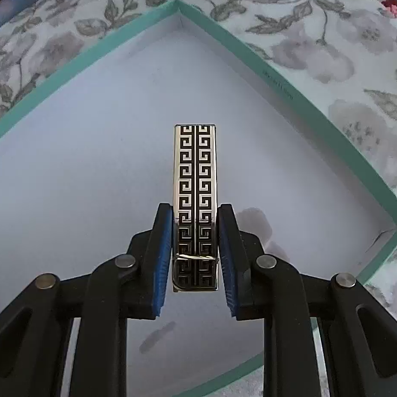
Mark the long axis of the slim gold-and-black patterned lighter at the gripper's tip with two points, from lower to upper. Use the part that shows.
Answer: (195, 292) and (195, 123)
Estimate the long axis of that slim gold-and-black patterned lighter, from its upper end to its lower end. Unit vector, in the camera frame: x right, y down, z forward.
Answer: x=0.01, y=0.99, z=-0.16
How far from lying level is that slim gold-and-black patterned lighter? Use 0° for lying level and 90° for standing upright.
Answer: 4 degrees
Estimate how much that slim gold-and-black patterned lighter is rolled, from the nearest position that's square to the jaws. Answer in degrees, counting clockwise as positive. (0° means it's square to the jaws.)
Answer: 0
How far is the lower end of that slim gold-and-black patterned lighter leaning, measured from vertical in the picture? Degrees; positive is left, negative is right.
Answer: 0
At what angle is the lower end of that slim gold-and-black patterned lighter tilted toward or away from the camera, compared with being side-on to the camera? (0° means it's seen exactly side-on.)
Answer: 8 degrees toward
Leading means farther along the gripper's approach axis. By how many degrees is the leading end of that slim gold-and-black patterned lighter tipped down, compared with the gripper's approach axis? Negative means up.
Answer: -54
